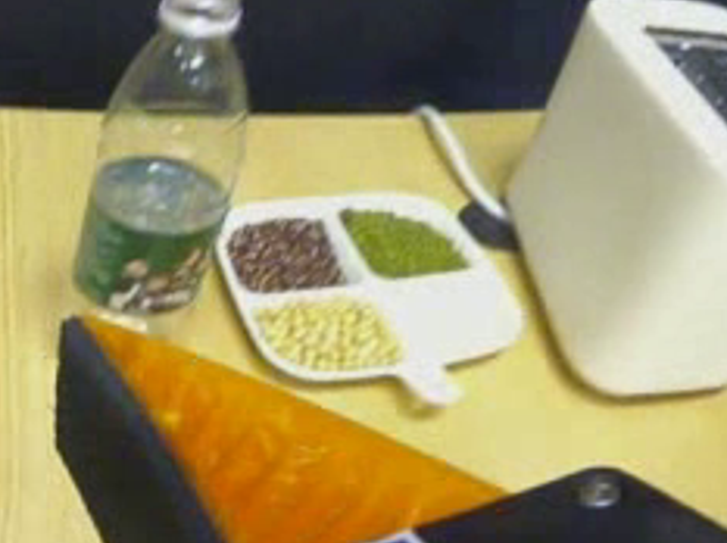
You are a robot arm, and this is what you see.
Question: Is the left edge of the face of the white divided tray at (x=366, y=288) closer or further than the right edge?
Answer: Closer.

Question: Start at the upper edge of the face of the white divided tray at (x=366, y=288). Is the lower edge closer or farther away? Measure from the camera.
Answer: Closer.

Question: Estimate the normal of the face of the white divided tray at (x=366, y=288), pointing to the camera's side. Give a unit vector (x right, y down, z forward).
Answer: [0.28, -0.71, -0.65]

